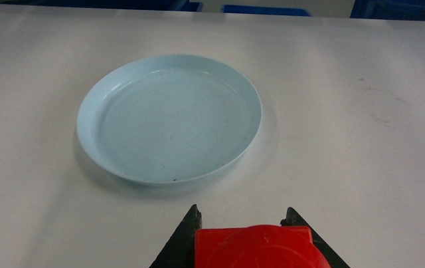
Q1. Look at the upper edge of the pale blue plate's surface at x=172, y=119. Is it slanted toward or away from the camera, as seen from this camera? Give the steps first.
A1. Normal (right, down, forward): (0.01, -0.65, -0.76)
Result: away from the camera

